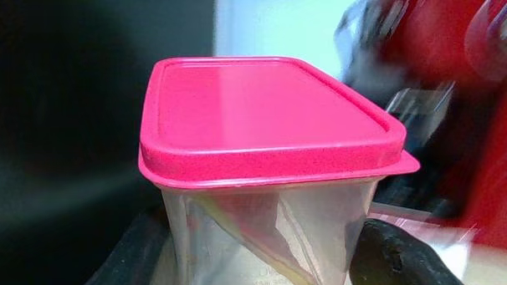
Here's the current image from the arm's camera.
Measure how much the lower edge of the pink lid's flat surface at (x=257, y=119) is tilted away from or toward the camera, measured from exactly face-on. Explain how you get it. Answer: Normal (right, down, forward): (0.04, -0.93, -0.36)
Result: 73 degrees toward the camera.
